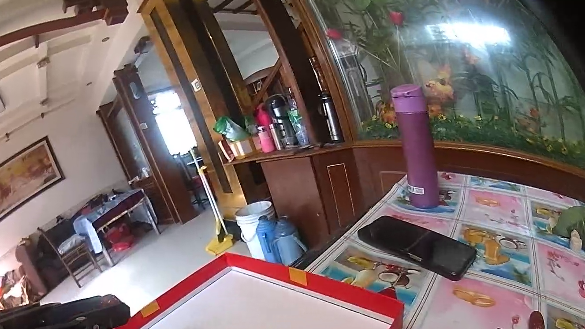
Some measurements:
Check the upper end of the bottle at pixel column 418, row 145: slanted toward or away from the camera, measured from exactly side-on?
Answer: Toward
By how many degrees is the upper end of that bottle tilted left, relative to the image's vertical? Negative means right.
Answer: 8
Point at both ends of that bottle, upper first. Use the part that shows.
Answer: column 406, row 83 and column 423, row 209
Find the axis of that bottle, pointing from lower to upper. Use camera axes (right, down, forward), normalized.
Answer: [-0.24, -0.95, -0.19]
